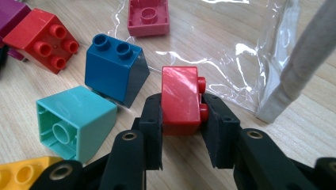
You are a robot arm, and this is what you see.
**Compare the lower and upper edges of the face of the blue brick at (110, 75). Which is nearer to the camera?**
Upper

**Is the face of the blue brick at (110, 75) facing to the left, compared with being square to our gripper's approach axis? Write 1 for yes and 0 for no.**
1

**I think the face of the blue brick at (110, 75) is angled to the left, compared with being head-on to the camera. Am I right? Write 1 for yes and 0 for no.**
1

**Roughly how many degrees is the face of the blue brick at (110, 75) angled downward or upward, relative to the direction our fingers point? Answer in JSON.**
{"direction": "down", "degrees": 5}

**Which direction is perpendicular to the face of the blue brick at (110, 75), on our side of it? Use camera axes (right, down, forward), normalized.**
[-0.34, 0.35, -0.87]

